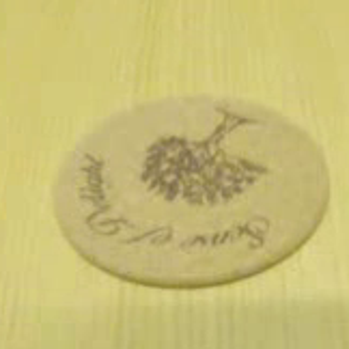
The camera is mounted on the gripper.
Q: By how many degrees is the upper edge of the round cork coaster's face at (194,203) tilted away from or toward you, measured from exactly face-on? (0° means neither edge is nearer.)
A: 40 deg away
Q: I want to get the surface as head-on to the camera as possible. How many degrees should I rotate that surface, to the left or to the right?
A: turn it 5 deg right
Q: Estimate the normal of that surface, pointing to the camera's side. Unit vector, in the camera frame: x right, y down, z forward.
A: [-0.10, -0.67, -0.73]
